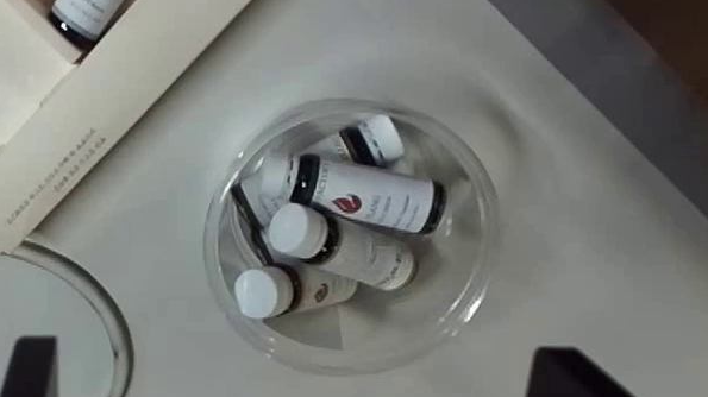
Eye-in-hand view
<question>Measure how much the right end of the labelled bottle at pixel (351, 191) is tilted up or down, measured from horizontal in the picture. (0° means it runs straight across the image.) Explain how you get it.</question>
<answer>Ends: right (443, 213); left (262, 169)
Result: Down by 13°</answer>
